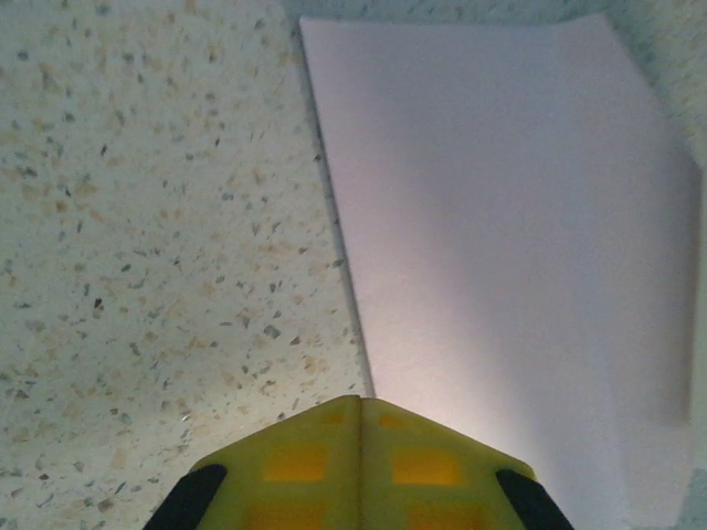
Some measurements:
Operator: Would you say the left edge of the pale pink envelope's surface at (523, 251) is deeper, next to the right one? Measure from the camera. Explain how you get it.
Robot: Normal (right, down, forward): x=0.42, y=0.00, z=-0.91
Result: no
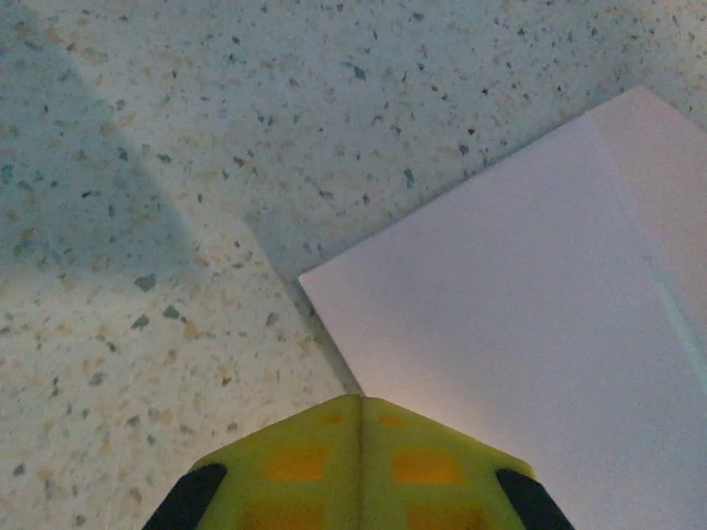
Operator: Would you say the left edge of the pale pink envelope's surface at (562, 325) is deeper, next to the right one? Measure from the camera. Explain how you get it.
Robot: Normal (right, down, forward): x=0.29, y=-0.12, z=-0.95
Result: no
